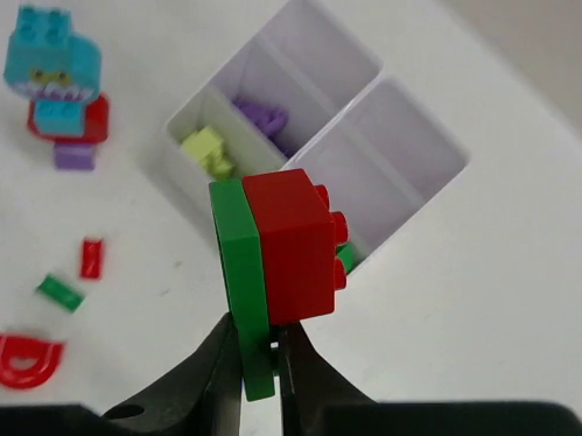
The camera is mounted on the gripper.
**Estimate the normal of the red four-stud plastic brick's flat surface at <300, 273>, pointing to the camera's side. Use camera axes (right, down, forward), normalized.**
x=0.27, y=0.47, z=-0.84

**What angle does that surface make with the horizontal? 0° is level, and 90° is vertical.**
51°

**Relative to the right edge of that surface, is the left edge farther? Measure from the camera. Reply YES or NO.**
NO

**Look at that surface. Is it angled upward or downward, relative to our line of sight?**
down

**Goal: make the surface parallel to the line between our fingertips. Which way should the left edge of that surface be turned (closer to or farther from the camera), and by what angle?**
turn it farther from the camera by 14°

